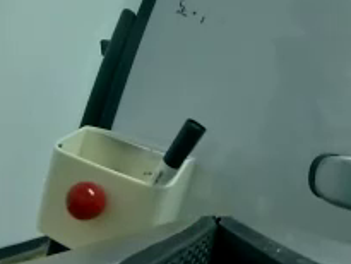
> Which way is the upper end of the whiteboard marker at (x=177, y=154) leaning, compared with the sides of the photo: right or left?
right
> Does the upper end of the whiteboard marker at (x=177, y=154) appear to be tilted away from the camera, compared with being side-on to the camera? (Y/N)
N
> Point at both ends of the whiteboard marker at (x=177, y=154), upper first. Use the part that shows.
(x=197, y=122) and (x=156, y=186)
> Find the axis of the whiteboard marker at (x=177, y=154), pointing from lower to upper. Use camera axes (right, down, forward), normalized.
x=0.51, y=-0.82, z=-0.28
